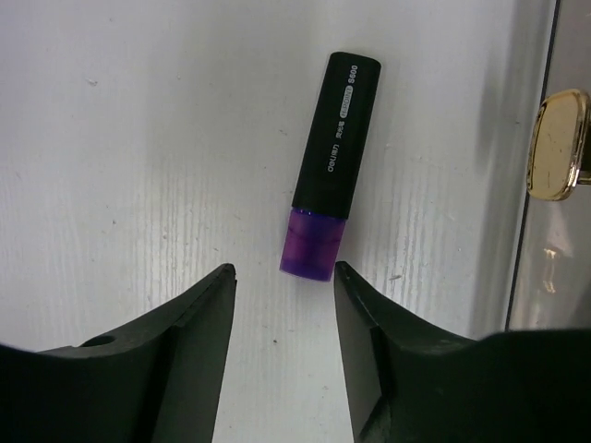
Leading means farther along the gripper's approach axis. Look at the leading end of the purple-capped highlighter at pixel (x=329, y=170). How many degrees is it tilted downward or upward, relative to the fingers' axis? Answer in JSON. {"direction": "up", "degrees": 49}
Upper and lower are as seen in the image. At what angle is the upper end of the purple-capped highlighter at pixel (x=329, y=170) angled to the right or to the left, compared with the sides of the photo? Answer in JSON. {"direction": "right", "degrees": 15}
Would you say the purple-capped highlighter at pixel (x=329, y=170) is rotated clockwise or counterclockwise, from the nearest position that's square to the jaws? CW
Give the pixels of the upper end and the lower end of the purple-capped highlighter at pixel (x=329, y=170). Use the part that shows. (x=358, y=55) and (x=301, y=276)
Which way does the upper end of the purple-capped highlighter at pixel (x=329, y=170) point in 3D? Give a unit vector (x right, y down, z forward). (0.24, -0.96, -0.15)
